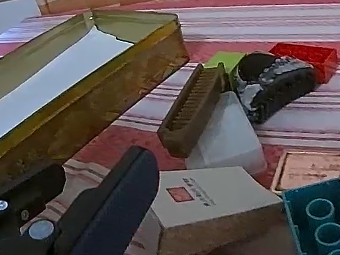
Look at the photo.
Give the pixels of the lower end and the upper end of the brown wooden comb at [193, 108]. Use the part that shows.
[167, 153] and [219, 63]
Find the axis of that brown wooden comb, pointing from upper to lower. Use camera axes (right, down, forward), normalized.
(-0.39, 0.63, -0.67)
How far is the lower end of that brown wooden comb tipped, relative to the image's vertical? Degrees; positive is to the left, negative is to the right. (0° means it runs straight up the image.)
30
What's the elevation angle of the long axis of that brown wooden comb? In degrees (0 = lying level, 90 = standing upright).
1°
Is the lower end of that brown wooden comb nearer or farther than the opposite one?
nearer
